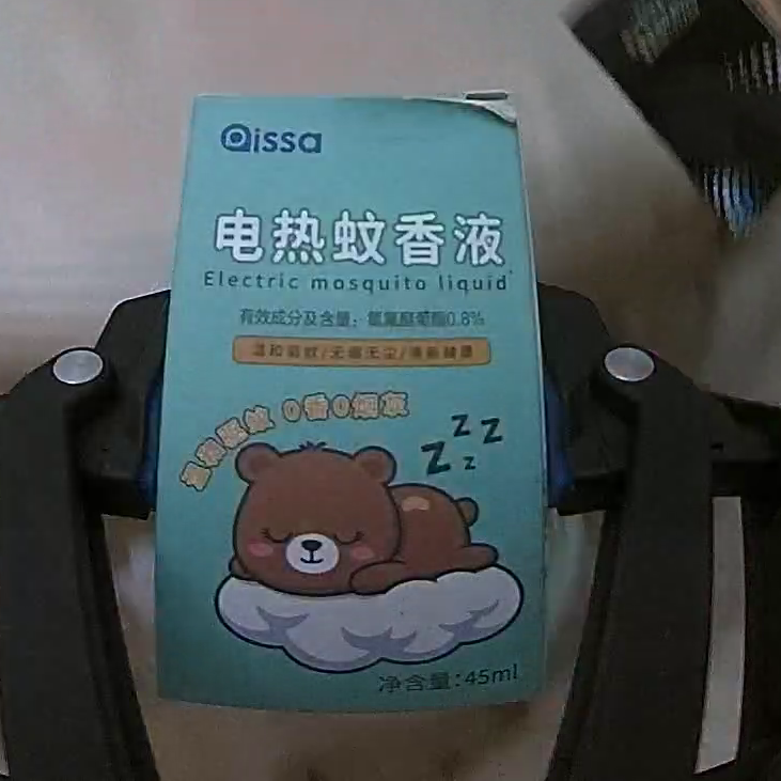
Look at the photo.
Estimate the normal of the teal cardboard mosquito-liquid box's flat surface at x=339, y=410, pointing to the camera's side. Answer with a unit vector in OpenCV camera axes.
(0.07, -0.20, -0.98)
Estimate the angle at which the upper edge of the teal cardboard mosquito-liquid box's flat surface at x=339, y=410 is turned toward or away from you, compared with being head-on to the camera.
away by 10°
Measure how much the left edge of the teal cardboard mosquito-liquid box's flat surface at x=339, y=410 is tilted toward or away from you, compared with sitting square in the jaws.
0°
